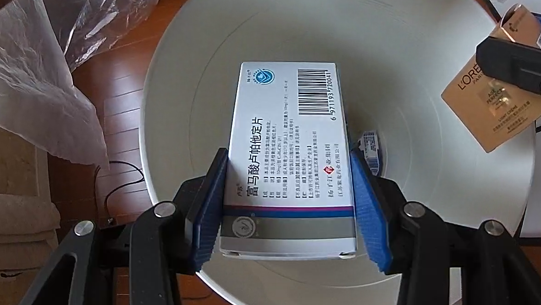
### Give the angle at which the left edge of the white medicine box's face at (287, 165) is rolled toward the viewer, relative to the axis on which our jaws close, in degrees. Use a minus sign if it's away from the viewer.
-1

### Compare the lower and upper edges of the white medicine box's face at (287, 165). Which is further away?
upper

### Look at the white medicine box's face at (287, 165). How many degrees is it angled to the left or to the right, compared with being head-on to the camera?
0°

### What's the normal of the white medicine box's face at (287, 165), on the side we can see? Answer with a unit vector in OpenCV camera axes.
[-0.05, -0.43, -0.90]

